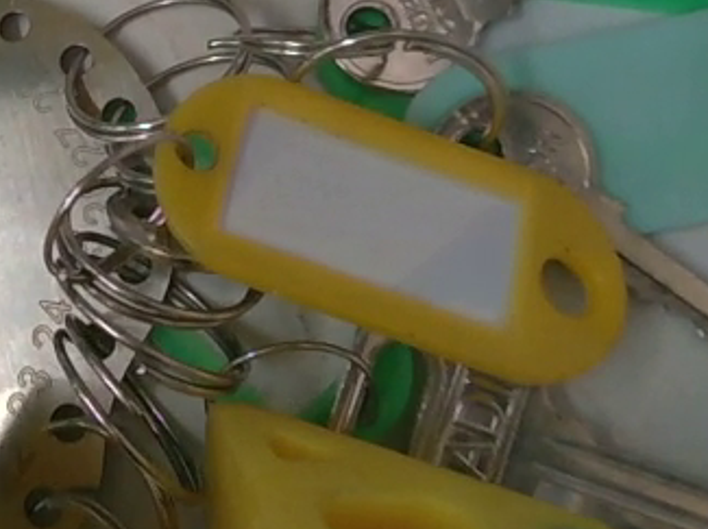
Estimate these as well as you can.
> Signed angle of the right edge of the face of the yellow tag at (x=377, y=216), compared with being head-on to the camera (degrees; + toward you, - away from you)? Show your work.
Normal (right, down, forward): x=0.33, y=-0.13, z=-0.94
Result: -21
